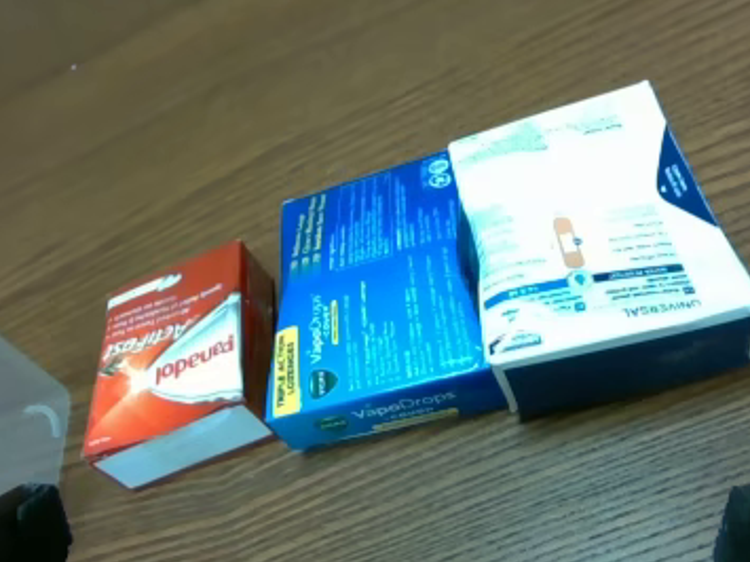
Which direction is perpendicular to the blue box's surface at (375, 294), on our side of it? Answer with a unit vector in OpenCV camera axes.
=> [-0.36, -0.60, -0.72]
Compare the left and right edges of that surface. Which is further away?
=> Left
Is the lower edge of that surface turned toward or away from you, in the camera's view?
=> Toward
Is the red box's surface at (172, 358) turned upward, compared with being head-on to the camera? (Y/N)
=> Y
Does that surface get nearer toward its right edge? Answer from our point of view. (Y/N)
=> Y
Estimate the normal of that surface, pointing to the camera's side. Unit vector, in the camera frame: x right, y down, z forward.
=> [-0.39, -0.57, -0.72]
